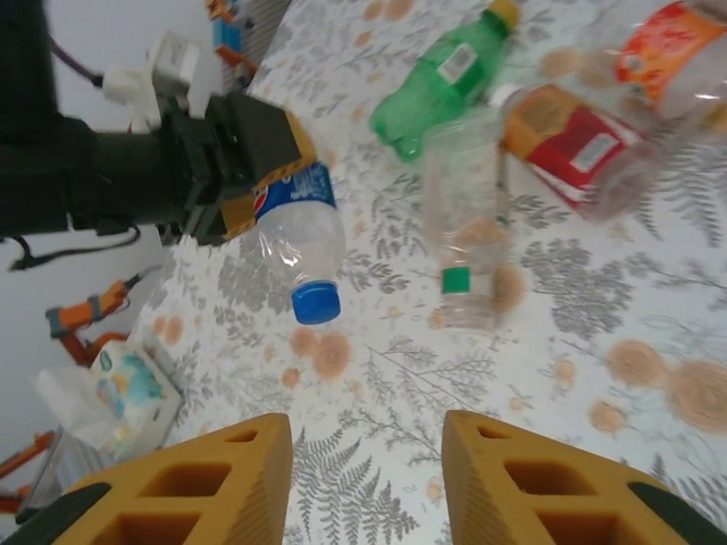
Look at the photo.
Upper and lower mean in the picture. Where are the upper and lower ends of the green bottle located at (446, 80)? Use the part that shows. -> (519, 8) and (384, 143)
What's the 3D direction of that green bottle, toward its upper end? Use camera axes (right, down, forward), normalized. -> (0.70, -0.72, 0.05)
